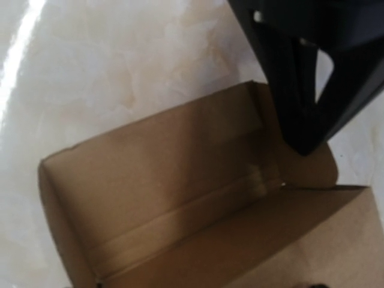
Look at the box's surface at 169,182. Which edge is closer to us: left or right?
Left.
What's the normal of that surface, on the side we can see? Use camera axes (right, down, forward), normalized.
[0.32, -0.05, -0.95]
